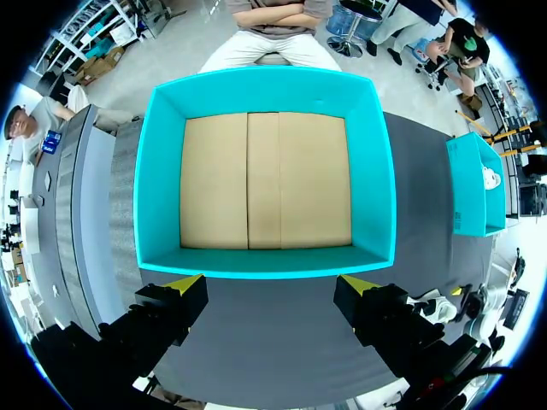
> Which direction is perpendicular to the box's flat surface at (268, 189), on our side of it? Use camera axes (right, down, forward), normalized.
(0.02, -0.03, -1.00)
